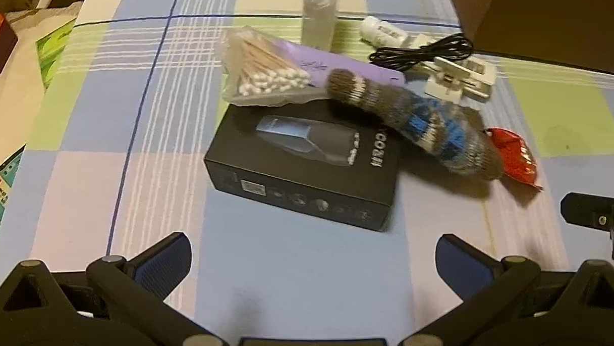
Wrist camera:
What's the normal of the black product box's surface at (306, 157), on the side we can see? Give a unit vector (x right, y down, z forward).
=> [0.03, -0.45, -0.89]
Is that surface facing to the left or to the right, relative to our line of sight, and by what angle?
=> right by 2°
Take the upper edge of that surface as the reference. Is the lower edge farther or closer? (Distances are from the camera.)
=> closer
